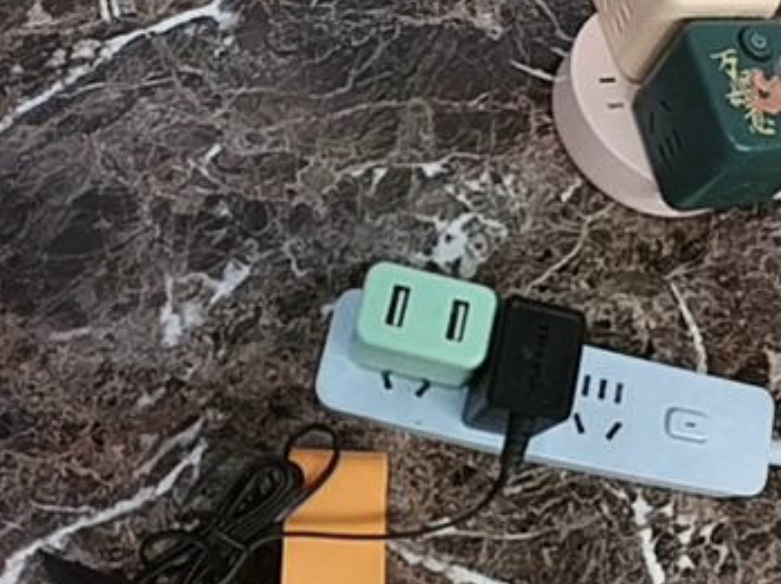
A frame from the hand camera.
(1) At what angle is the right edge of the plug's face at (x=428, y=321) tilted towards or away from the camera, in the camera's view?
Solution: 6 deg away from the camera
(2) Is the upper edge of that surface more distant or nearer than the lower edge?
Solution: more distant
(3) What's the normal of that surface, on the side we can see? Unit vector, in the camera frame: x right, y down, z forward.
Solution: [0.06, -0.26, -0.96]
